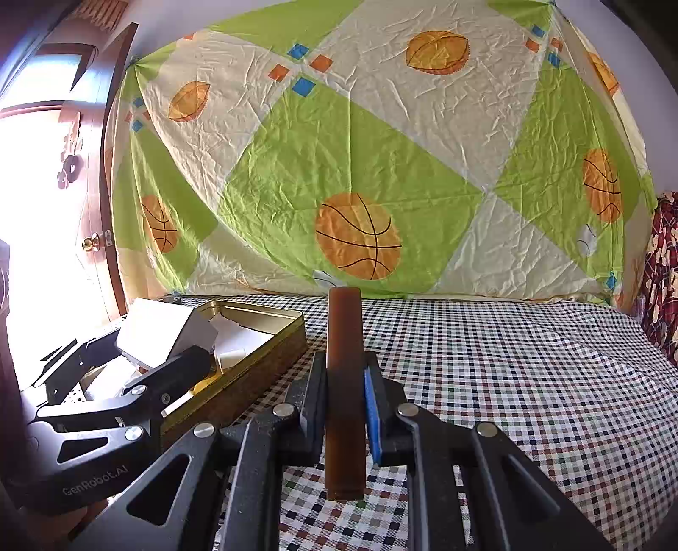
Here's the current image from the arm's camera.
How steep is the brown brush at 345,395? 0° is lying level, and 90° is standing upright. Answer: 38°
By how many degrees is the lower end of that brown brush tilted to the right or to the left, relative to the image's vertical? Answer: 0°
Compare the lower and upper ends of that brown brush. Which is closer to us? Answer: Lower
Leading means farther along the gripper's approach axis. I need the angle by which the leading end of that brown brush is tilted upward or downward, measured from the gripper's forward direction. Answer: Up by 42°
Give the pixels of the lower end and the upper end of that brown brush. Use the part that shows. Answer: 345,500 and 345,287
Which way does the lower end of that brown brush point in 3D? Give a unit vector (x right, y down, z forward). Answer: x=-0.01, y=0.81, z=-0.59
